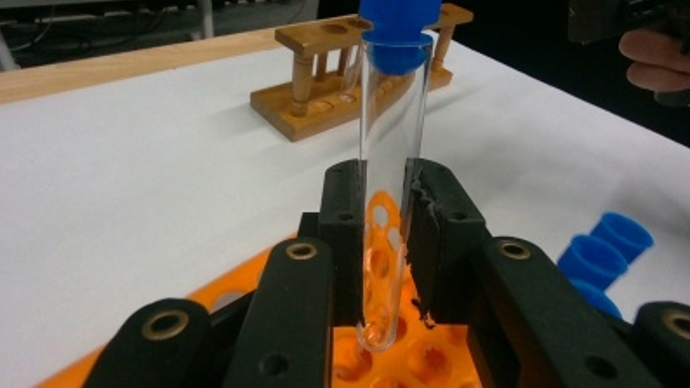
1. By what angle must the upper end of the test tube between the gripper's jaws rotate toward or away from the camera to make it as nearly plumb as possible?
Turn it toward the camera by 8 degrees.
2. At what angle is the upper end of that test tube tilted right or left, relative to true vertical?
Left by 12 degrees.
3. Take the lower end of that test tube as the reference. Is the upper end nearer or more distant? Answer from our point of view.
Nearer.
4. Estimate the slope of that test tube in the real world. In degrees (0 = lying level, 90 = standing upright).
76 degrees.
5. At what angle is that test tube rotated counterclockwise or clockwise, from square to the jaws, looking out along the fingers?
Clockwise by 1 degree.
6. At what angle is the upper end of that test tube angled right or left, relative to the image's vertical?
Right by 4 degrees.
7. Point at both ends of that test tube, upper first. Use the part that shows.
(398, 34) and (375, 351)
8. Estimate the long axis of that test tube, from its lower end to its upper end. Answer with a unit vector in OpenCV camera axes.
x=0.00, y=-0.84, z=-0.54
